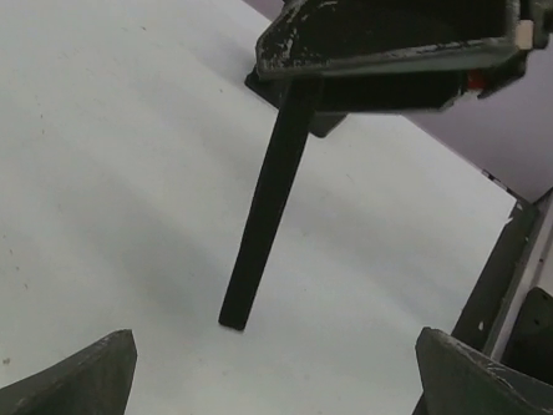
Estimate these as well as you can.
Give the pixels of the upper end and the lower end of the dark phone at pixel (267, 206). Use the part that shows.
(305, 77) and (231, 328)
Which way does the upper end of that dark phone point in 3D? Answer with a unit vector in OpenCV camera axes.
[0.28, -0.94, -0.21]
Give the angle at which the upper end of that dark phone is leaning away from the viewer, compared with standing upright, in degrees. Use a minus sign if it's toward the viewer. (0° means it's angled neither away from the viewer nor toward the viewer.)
33
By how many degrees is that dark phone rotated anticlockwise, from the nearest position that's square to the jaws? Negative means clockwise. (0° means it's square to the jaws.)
-20
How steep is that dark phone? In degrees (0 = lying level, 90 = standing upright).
56 degrees
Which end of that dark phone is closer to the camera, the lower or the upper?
The upper end
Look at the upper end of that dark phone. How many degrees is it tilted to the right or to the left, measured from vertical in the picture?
16 degrees to the right
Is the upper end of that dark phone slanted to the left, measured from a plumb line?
Yes
